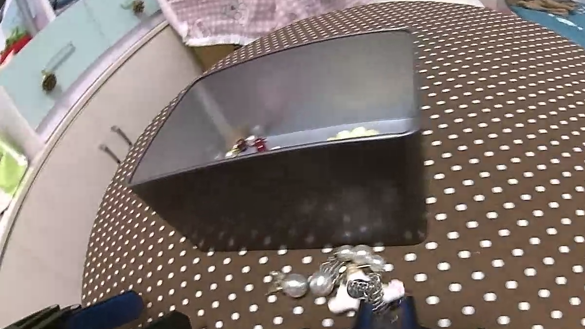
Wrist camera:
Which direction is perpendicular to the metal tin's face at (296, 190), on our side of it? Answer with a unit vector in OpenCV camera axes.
x=-0.20, y=0.73, z=-0.66

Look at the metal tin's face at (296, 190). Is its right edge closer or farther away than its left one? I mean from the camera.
Closer.

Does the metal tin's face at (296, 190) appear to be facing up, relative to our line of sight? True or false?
False.

